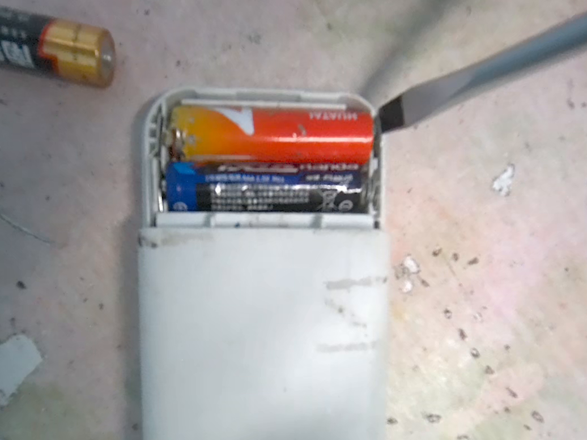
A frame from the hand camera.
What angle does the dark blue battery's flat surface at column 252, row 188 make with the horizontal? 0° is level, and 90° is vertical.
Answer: 24 deg
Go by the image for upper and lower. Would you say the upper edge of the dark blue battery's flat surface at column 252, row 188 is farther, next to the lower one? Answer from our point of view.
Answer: no
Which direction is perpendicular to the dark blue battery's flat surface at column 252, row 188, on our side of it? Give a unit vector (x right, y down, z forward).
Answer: [0.18, 0.27, -0.95]
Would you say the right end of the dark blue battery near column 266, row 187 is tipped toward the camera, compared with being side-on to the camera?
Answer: no
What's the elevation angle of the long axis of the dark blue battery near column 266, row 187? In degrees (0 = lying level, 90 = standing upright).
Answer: 5 deg
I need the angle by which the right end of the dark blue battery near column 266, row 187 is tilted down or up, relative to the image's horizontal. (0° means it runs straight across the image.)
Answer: 3 deg up
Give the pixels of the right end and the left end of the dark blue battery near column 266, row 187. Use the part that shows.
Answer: column 368, row 182 and column 165, row 193
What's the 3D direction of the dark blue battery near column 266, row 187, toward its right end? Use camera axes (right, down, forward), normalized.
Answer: [0.98, -0.05, 0.20]
